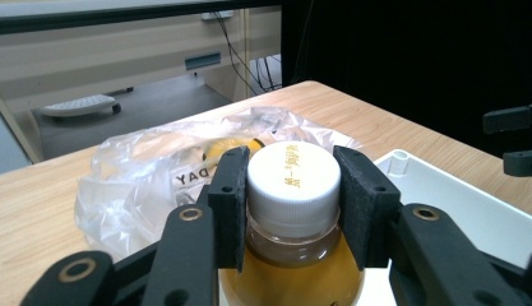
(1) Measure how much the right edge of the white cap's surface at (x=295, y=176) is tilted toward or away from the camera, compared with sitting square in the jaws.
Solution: 0°
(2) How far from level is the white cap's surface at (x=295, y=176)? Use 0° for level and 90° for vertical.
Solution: 1°
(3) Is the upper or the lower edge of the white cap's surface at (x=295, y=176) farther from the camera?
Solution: Upper
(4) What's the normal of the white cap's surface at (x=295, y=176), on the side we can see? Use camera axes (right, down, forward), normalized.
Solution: [0.01, -0.80, -0.60]
